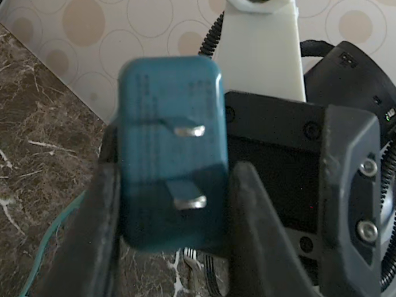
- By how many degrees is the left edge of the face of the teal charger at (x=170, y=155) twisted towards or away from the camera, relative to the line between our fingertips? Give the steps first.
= Normal (right, down, forward): [0.18, 0.08, -0.98]
Line between the fingertips: [1.00, -0.02, 0.07]
Result: towards by 6 degrees
